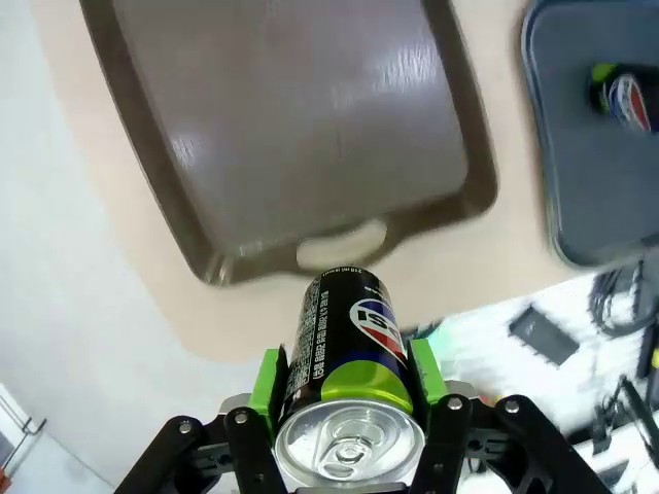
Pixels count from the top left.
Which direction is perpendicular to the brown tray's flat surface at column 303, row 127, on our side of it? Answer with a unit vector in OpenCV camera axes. x=-0.10, y=0.45, z=-0.89
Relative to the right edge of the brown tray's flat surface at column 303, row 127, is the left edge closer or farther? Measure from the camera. Farther
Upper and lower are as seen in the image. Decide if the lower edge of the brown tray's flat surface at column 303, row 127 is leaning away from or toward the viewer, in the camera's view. Away from the viewer
